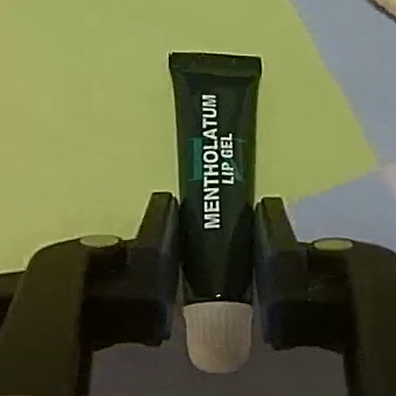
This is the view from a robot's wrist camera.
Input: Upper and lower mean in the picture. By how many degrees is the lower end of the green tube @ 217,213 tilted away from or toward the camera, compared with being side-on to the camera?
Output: 5 degrees away.
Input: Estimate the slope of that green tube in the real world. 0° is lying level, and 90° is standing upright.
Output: 16 degrees.
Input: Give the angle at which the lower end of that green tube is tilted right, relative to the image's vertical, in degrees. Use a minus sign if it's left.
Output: 0
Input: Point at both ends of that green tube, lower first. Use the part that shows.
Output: 217,371 and 217,53
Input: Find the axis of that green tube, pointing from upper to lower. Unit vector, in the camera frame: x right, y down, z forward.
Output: x=0.00, y=1.00, z=0.06
